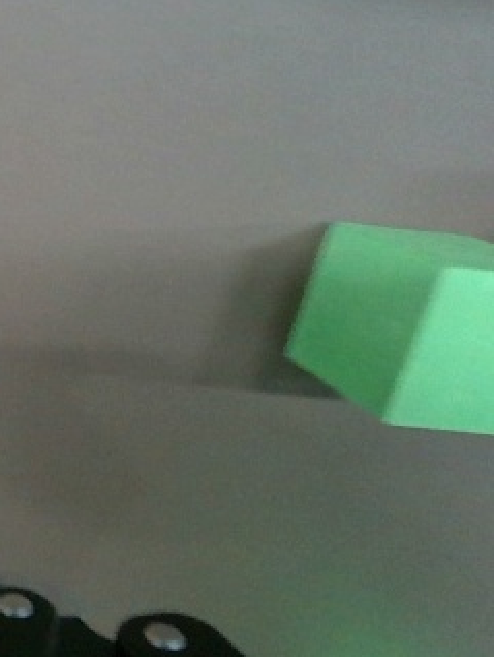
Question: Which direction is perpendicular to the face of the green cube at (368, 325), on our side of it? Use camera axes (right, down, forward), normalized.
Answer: [-0.82, -0.14, -0.56]

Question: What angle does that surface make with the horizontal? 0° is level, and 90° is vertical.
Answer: 88 deg

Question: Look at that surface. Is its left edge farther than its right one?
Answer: yes

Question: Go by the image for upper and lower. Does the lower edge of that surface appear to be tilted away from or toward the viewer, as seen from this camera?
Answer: toward the viewer

